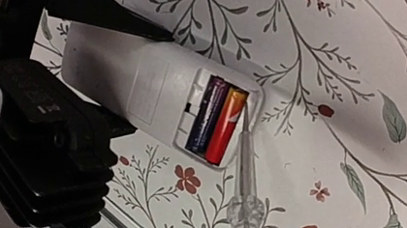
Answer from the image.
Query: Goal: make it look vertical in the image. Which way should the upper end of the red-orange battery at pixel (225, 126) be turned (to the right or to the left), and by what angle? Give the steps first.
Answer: Ends: upper (239, 89); lower (211, 163)
Result: Turn it 21 deg left
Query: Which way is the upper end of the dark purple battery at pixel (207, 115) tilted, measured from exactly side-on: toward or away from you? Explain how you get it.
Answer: Ends: upper (221, 79); lower (194, 152)
Axis, lower to upper (right, down, forward): x=0.33, y=-0.89, z=-0.32
Result: Toward
